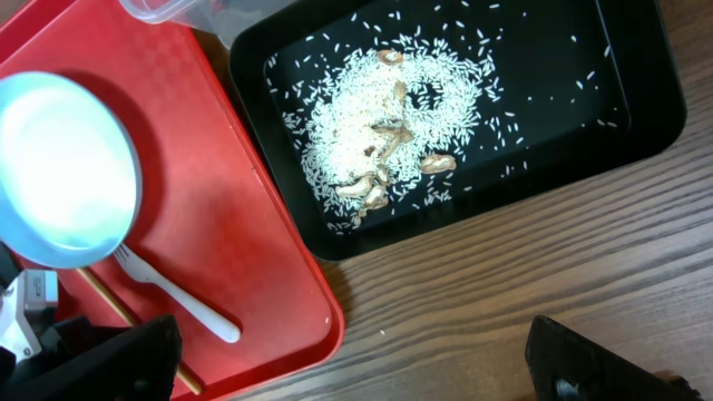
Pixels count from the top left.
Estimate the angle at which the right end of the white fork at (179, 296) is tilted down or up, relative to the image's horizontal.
Down by 35°.

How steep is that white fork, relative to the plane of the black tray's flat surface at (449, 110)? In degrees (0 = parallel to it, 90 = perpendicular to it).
1°.

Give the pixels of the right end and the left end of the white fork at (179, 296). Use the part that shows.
(239, 338) and (115, 251)

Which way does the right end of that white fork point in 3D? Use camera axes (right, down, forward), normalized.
[0.84, 0.55, -0.05]

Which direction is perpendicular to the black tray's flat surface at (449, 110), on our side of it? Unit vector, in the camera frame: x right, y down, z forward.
[-0.17, 0.20, -0.97]

